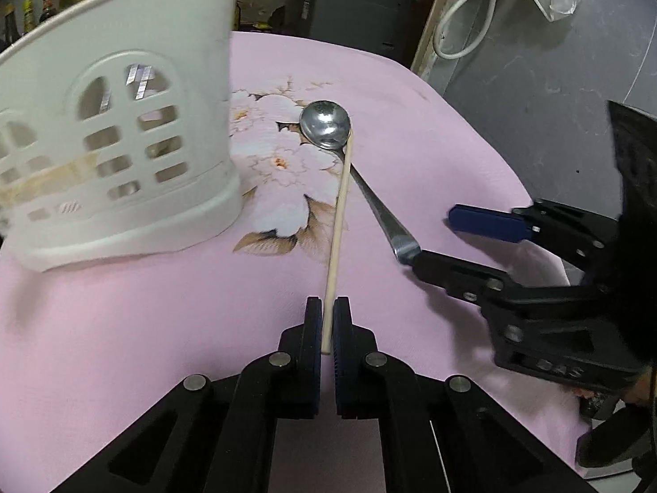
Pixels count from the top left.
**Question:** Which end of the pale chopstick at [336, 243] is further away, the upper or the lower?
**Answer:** The upper end

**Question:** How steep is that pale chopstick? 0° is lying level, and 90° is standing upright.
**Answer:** 2°

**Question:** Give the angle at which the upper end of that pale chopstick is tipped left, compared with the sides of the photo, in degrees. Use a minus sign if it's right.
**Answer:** -7

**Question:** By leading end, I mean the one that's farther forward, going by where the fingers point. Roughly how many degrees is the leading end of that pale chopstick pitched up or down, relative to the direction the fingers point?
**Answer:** 36° up

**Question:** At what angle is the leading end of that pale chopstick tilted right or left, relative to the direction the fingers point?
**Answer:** 9° right

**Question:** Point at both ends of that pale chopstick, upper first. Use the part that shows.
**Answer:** [350, 131] and [321, 354]

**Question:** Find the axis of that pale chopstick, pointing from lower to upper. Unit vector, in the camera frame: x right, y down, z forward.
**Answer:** [0.12, -0.79, 0.60]

